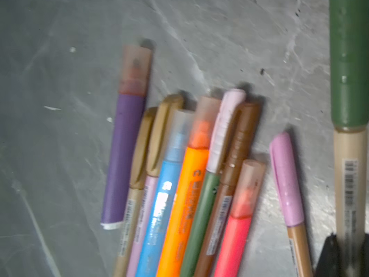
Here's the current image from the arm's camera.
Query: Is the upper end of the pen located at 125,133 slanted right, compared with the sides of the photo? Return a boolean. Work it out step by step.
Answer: Ends: upper 140,46; lower 108,229
Result: true
